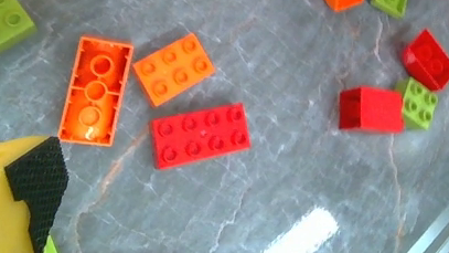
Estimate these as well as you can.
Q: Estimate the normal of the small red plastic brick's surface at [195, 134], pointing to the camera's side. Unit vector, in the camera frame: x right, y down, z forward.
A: x=0.27, y=-0.05, z=-0.96
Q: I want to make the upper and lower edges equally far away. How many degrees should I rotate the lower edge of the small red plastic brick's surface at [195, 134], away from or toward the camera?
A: Turn it 2 deg away from the camera
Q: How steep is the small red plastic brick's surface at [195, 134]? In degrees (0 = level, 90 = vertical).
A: 1 deg
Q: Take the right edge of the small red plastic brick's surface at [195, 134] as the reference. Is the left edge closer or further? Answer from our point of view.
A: Closer
